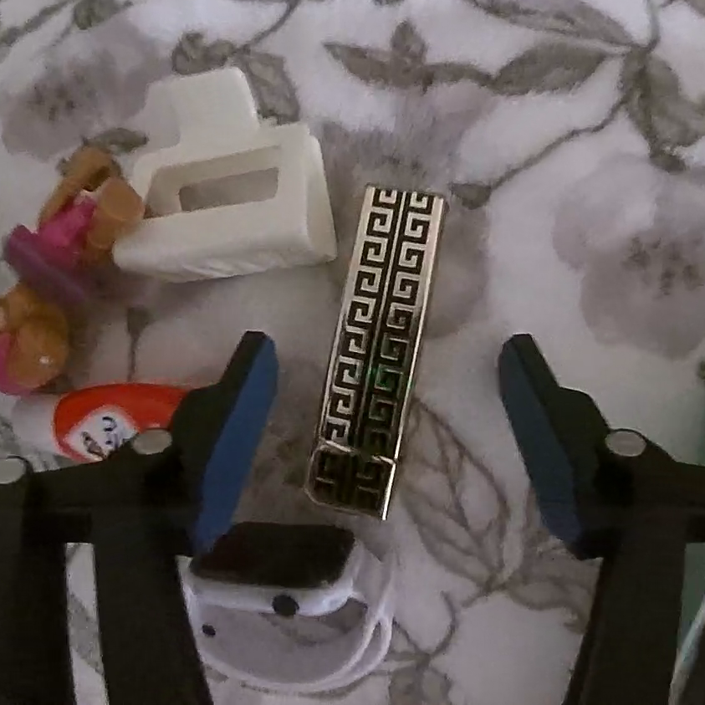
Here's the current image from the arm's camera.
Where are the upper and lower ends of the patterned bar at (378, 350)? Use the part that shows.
(413, 189) and (341, 510)

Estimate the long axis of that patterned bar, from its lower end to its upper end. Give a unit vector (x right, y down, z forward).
x=0.22, y=-0.97, z=-0.03

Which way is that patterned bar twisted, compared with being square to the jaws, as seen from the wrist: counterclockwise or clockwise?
Clockwise

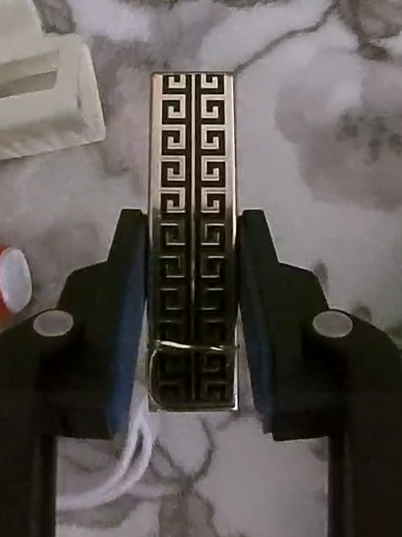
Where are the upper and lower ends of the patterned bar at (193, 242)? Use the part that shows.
(190, 71) and (197, 412)

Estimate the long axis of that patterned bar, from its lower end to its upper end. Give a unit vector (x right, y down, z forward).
x=-0.02, y=-1.00, z=-0.01

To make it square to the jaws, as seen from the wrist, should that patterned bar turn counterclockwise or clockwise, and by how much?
Turn it clockwise by 1°

